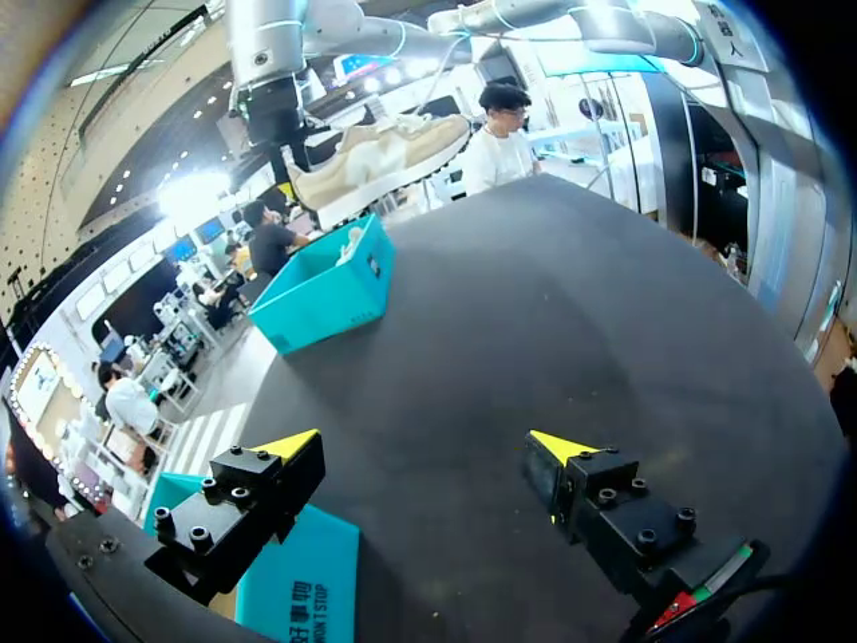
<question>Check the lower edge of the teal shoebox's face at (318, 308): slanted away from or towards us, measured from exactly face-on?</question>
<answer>Away</answer>
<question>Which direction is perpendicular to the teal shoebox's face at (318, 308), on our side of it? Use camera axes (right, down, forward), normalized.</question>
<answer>x=0.05, y=0.60, z=-0.80</answer>
